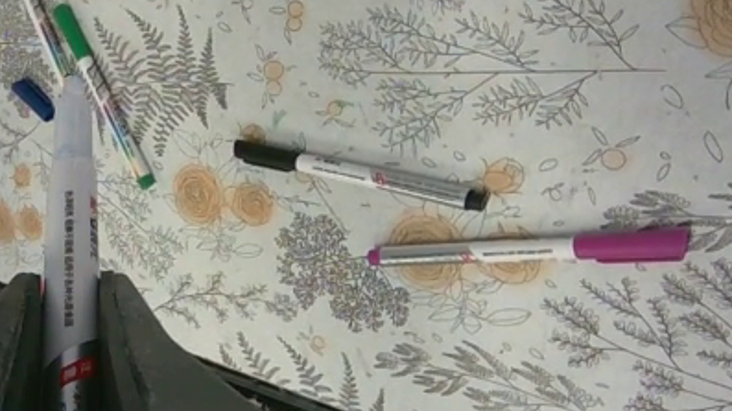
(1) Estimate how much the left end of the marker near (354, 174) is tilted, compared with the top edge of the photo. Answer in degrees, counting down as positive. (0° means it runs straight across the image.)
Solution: -11
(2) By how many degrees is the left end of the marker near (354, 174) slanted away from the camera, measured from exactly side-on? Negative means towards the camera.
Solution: 24
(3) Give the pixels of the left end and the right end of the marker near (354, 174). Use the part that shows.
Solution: (233, 149) and (487, 200)
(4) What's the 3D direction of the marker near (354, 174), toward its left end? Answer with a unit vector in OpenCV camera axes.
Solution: x=-0.90, y=-0.21, z=0.39
